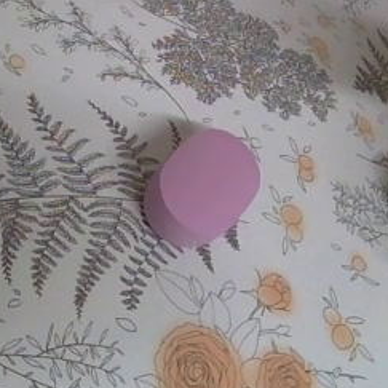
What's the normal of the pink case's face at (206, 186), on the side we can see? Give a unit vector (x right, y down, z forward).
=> (0.47, -0.37, -0.80)
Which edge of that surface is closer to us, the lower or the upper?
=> the lower edge
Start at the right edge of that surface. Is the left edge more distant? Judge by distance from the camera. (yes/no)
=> no
